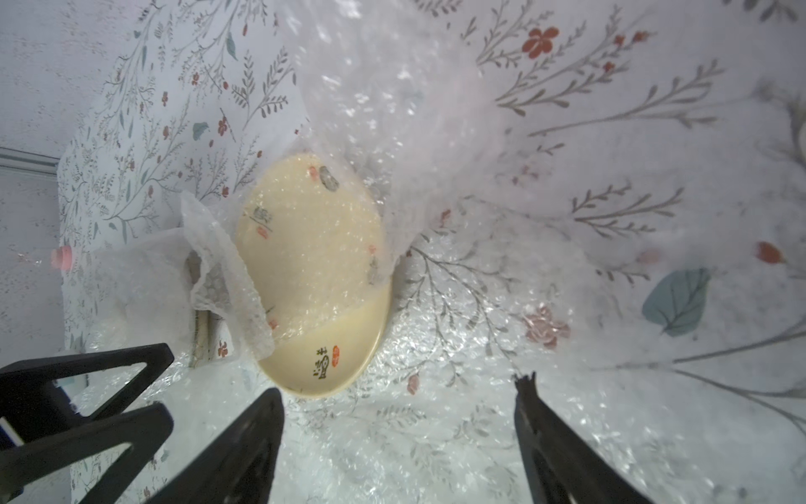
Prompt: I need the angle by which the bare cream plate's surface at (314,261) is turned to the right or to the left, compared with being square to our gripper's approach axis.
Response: left by 31°

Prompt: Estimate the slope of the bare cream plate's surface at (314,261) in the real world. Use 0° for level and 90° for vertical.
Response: 2°

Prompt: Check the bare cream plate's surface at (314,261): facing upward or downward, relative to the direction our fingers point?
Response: up

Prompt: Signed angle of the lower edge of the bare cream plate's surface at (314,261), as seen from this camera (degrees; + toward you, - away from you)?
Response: -2

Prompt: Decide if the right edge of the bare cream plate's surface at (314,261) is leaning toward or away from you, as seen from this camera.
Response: toward

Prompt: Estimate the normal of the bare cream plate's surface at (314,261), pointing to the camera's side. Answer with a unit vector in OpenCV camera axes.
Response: (-0.47, 0.00, -0.88)

